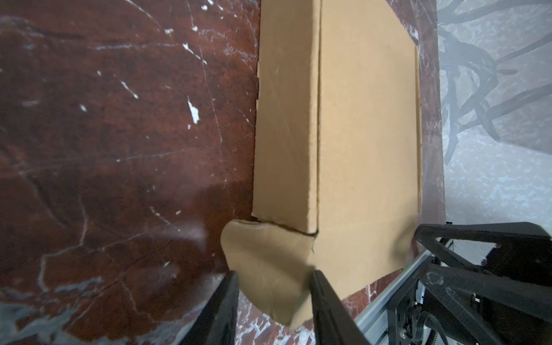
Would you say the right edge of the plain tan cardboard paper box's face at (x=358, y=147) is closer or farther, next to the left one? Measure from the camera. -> farther
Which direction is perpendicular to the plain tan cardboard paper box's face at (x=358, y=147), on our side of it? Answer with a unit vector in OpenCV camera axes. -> (0.63, -0.01, -0.78)
